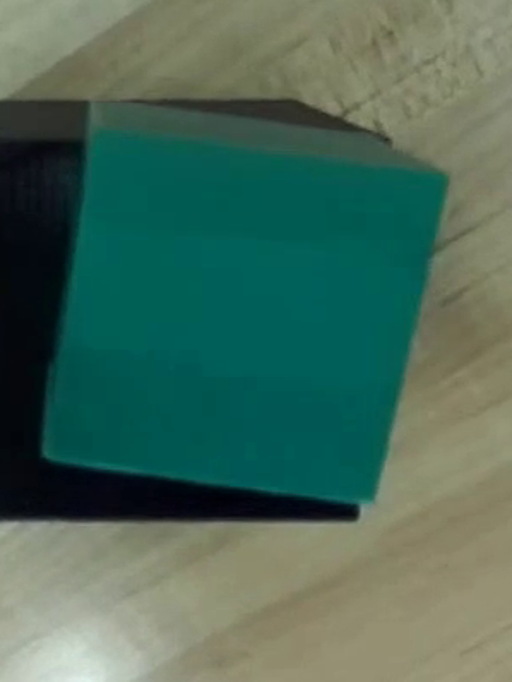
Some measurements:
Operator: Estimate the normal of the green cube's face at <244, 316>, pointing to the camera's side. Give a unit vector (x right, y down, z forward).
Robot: x=0.08, y=0.28, z=-0.96
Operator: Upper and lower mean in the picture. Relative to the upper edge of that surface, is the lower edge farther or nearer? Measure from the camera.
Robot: farther
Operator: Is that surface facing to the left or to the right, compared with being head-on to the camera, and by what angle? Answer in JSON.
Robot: {"direction": "right", "degrees": 4}
